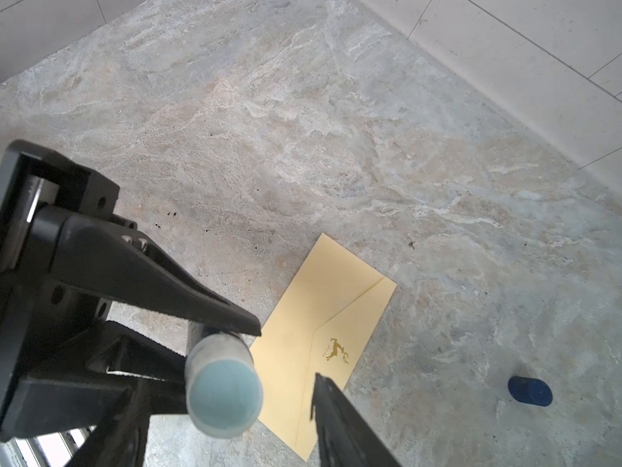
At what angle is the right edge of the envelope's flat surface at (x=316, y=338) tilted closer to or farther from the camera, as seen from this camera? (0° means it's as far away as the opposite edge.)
Farther by 15°

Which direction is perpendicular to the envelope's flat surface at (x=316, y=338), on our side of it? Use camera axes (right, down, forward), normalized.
(0.24, -0.33, -0.91)

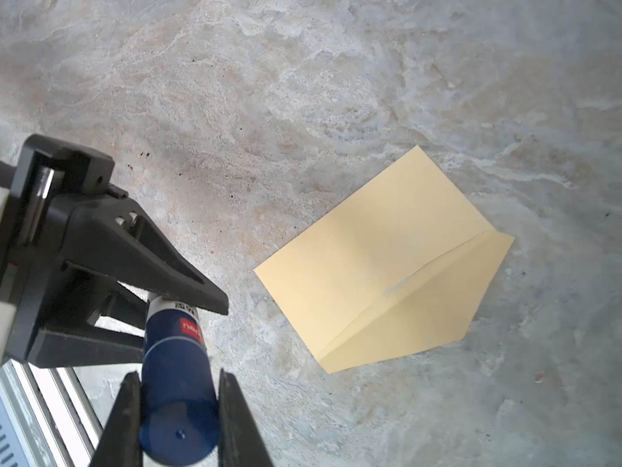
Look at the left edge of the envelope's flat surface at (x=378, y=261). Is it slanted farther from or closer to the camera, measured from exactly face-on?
Closer

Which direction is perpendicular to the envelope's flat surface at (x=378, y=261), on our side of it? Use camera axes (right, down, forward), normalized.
(0.24, -0.11, -0.97)

